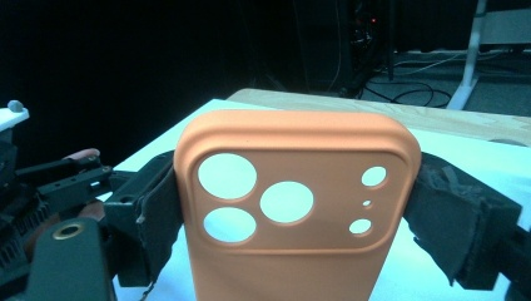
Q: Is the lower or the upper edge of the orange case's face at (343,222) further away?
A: The lower edge.
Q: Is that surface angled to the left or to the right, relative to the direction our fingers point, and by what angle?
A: 0 degrees.
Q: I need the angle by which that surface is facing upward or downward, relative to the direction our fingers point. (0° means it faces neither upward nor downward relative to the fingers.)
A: Downward by 8 degrees.
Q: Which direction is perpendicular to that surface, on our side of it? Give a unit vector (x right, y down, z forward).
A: x=0.00, y=0.44, z=-0.90
